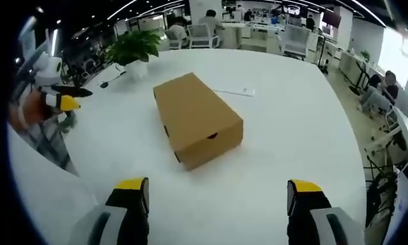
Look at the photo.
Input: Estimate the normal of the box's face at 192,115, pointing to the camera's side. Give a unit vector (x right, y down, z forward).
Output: [-0.14, -0.69, -0.71]
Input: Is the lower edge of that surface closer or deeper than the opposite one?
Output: Closer
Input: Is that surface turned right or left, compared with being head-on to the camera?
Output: Left
